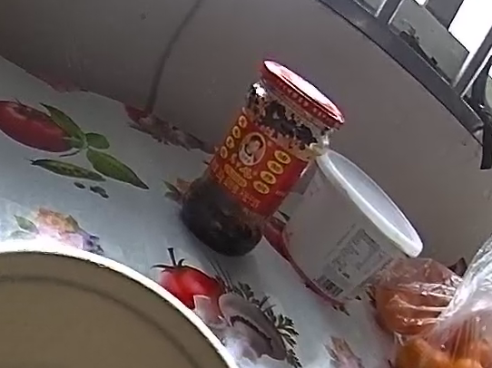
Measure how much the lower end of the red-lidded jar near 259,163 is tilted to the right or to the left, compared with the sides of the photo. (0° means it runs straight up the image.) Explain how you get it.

Ends: lower 205,243; upper 309,83
Result: 33° left

